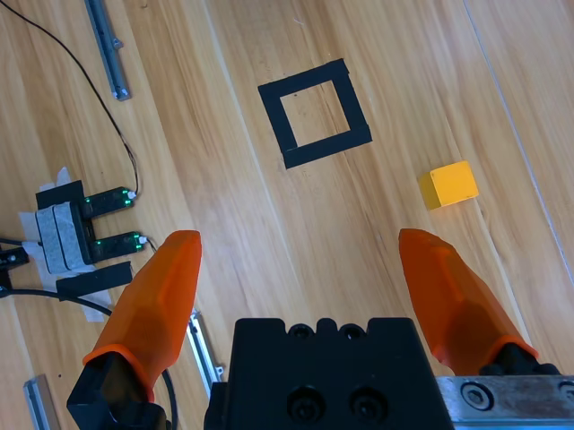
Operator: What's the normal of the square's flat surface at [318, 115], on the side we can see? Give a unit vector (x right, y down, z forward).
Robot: [-0.03, -0.07, -1.00]
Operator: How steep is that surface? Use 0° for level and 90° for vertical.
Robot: 0°
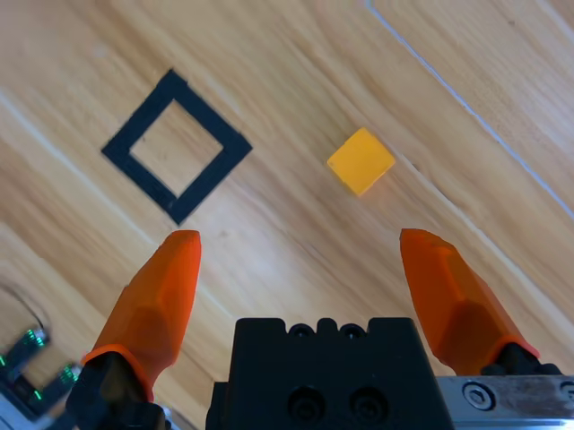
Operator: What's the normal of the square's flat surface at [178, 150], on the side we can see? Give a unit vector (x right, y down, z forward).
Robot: [-0.06, 0.10, -0.99]
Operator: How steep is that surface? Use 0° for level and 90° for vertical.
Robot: 0°
